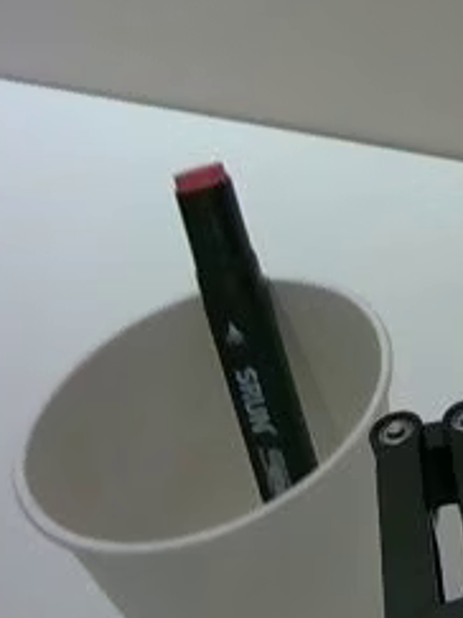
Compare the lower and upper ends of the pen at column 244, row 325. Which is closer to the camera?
The upper end.
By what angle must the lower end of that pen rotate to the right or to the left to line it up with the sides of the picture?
Turn it to the left by 16 degrees.
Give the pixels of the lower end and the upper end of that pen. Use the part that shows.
column 291, row 489 and column 198, row 167
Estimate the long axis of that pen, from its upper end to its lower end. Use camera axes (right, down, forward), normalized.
[0.30, 0.92, 0.24]
